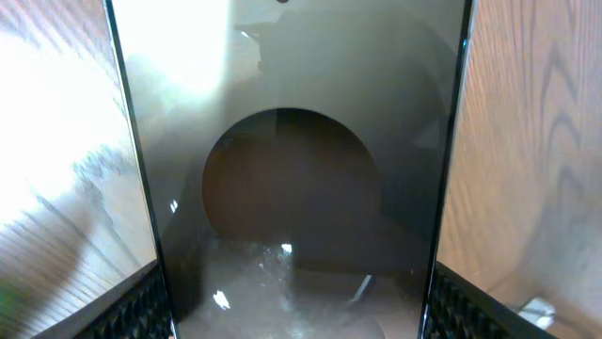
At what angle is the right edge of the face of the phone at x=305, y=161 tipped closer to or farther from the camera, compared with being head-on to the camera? 2° closer
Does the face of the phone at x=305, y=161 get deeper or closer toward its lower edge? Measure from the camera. deeper
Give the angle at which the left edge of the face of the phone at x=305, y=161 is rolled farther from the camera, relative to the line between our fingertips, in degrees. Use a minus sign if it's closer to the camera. 2
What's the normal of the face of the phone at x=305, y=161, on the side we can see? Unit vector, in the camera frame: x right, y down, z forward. x=-0.04, y=0.32, z=-0.95
